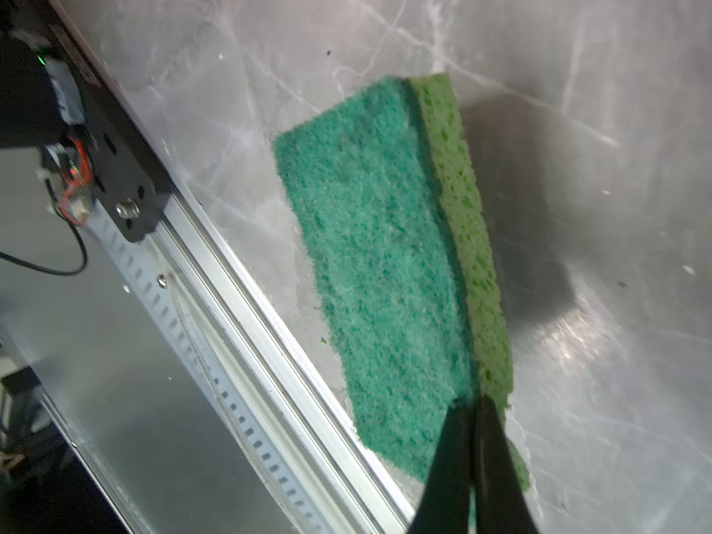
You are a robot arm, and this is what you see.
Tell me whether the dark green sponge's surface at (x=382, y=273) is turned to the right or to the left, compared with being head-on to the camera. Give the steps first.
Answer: Normal (right, down, forward): x=-0.76, y=0.32, z=-0.57
Result: Left.
